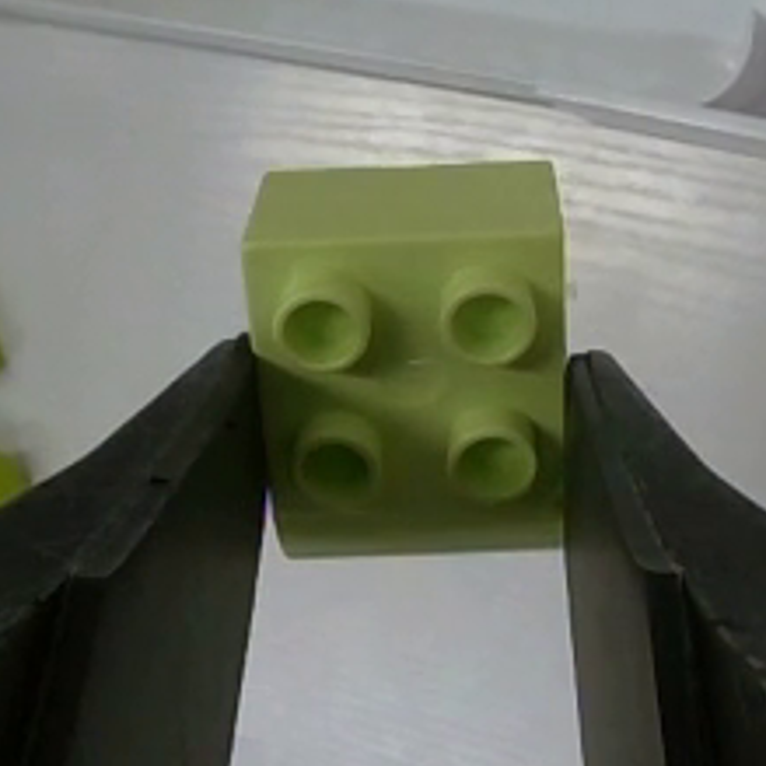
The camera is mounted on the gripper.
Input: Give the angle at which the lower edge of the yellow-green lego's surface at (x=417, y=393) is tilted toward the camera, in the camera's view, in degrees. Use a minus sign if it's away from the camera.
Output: -25
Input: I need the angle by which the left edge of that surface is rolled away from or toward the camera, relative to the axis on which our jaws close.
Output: 3 degrees toward
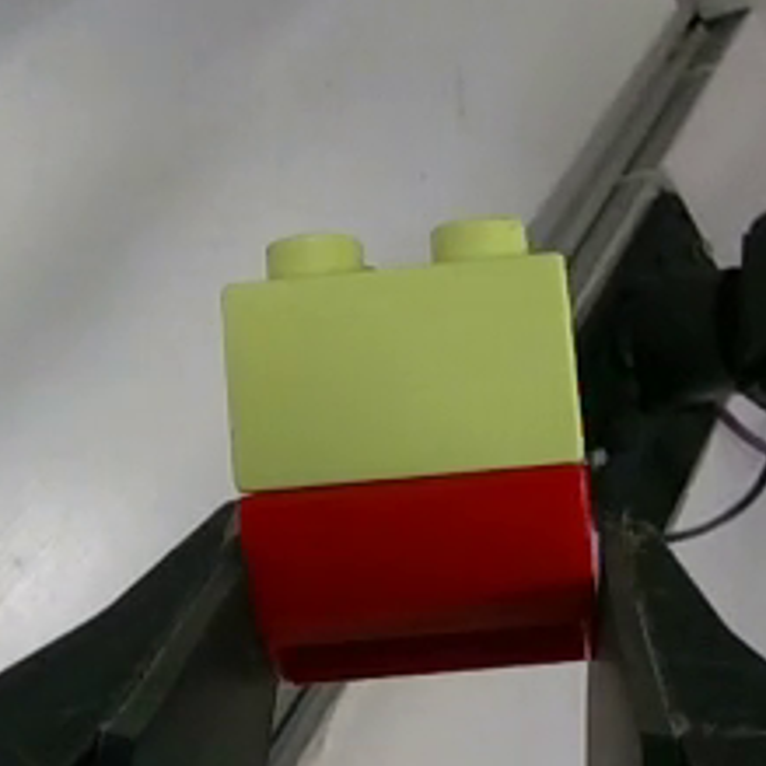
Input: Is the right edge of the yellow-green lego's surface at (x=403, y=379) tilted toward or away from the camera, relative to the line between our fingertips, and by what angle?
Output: 3 degrees toward
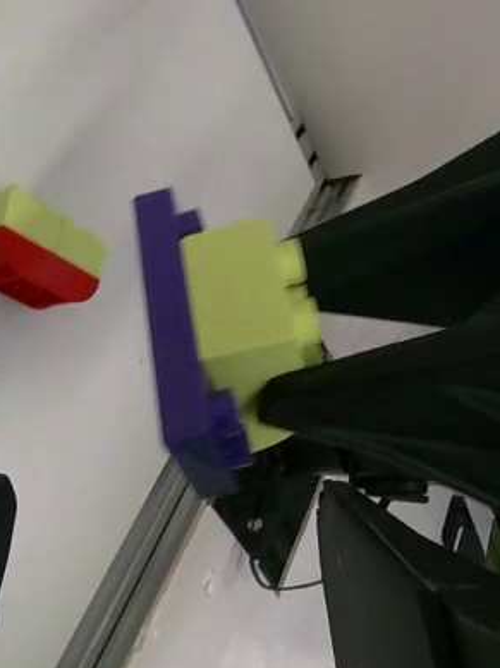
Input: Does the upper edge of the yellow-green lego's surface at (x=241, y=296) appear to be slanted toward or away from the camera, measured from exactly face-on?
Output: away
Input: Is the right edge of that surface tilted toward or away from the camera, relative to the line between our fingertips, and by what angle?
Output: 10 degrees toward
